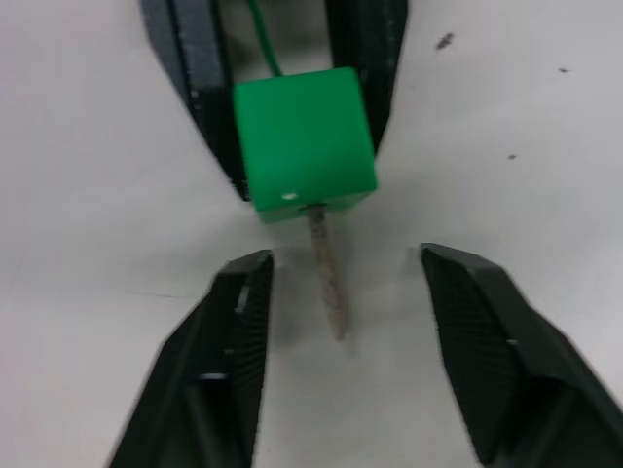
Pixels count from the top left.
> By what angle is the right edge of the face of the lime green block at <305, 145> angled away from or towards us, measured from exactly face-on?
4° away from us
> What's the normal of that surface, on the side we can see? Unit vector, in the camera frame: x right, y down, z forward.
[0.08, -0.02, -1.00]
